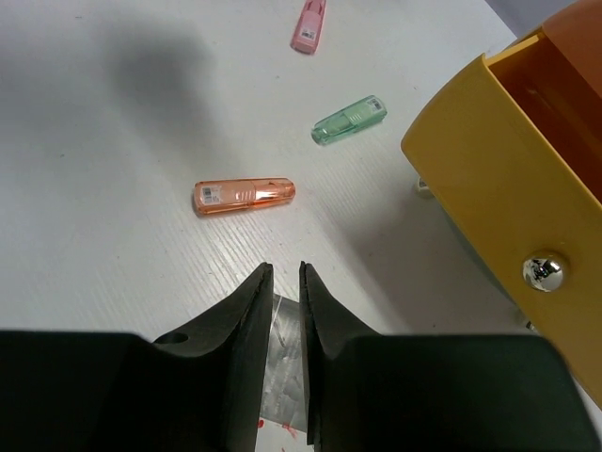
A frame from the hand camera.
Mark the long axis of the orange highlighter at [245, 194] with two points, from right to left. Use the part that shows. [295, 189] and [193, 200]
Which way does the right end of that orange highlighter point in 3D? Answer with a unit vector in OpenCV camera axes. x=0.91, y=-0.14, z=0.38
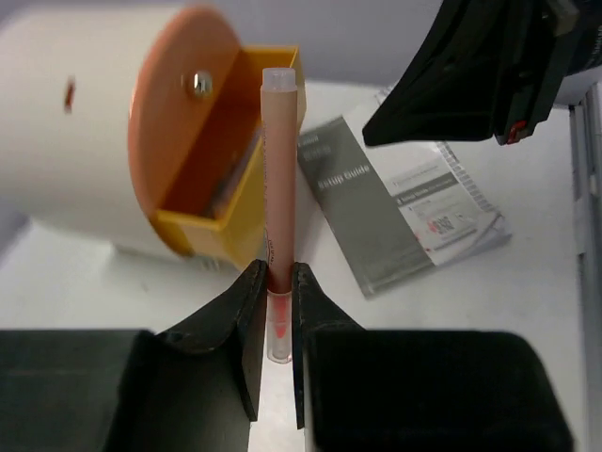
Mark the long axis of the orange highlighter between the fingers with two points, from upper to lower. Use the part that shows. [281, 68] and [279, 363]
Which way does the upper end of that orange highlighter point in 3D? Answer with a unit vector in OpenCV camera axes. x=0.03, y=-0.88, z=-0.48
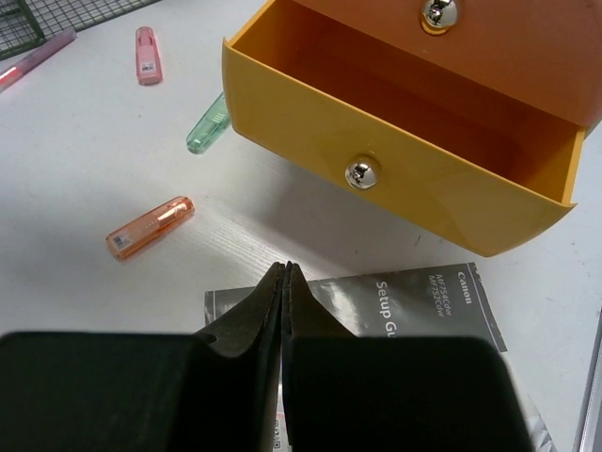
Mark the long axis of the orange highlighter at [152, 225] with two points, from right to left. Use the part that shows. [192, 202] and [109, 250]
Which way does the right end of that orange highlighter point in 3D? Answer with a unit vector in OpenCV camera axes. x=0.77, y=-0.52, z=0.37
